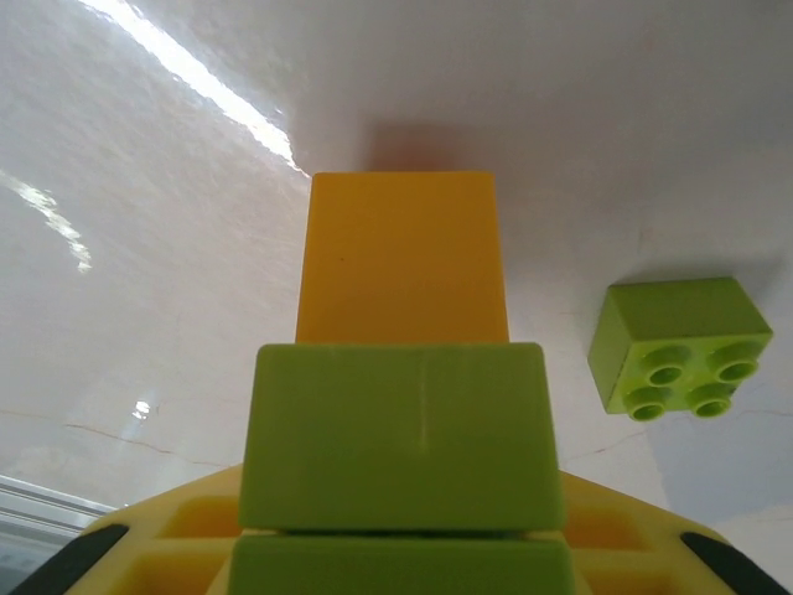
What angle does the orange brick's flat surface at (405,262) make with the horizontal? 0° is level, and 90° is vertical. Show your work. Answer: Normal (right, down, forward): x=-0.03, y=-0.46, z=-0.89
Up: x=0.00, y=0.71, z=-0.70
Result: 73°
